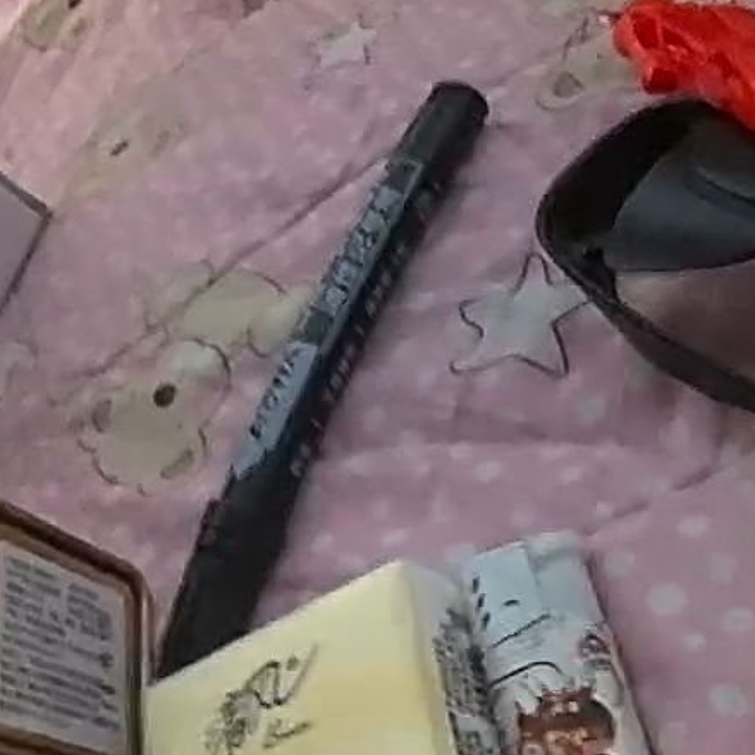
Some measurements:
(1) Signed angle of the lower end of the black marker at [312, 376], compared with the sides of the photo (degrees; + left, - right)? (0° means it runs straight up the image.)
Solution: 26
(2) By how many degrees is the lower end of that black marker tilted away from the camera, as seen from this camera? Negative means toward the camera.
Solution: -21
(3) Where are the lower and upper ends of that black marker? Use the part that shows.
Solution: [186, 683] and [471, 86]
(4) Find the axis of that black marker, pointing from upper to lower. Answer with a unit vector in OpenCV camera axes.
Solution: x=-0.38, y=0.86, z=-0.34
